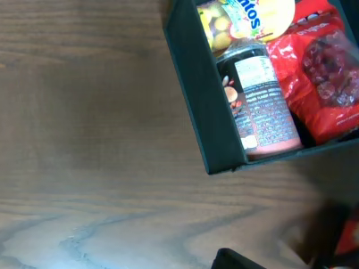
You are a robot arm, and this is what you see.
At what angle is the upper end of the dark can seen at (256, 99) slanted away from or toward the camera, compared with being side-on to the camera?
Away by 9 degrees.
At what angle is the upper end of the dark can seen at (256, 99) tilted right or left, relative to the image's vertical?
Left by 17 degrees.
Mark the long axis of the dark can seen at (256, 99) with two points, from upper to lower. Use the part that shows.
(239, 43) and (274, 154)
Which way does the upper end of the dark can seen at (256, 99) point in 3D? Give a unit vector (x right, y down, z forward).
x=-0.26, y=-0.96, z=0.11
